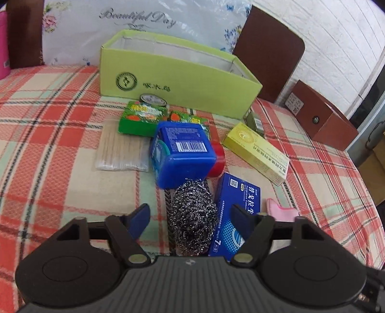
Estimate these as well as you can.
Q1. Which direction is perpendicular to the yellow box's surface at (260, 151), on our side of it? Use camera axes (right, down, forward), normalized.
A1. x=0.31, y=-0.63, z=-0.72

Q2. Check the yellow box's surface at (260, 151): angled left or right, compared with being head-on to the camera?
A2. Right.

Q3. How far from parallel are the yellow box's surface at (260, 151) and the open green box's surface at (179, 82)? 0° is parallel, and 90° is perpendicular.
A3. 89 deg.

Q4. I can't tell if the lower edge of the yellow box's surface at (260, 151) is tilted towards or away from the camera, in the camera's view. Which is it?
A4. Towards.

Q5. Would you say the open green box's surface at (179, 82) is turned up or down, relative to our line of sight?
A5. Down.

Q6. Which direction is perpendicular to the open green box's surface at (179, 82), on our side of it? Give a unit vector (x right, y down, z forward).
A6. x=0.11, y=0.79, z=-0.61

